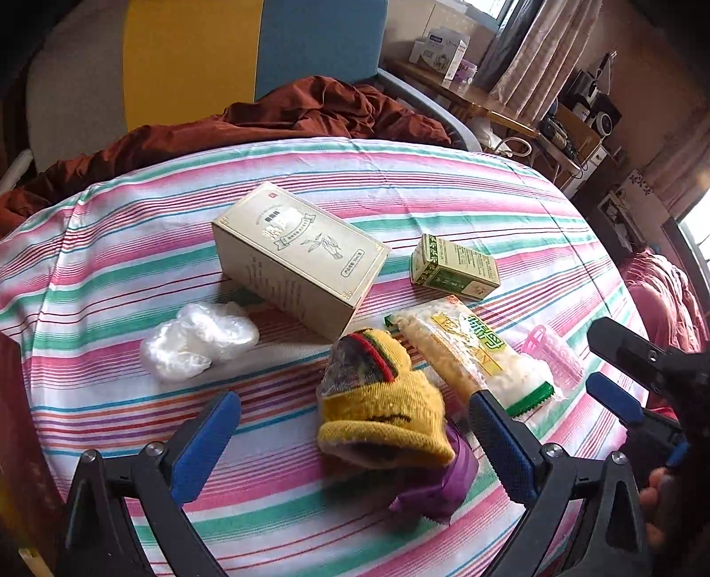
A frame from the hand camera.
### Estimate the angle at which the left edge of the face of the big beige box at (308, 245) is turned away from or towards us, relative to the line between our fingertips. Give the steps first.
Normal (right, down, forward): x=0.26, y=-0.52, z=-0.81
Line between the fingertips: x=1.00, y=0.01, z=0.02
Result: Towards by 14 degrees

